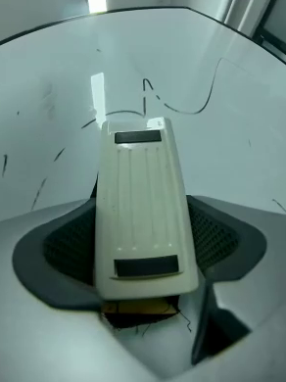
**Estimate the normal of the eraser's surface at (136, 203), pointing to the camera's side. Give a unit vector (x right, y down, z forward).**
[0.06, -0.18, -0.98]

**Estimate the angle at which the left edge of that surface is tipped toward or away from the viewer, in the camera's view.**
toward by 1°

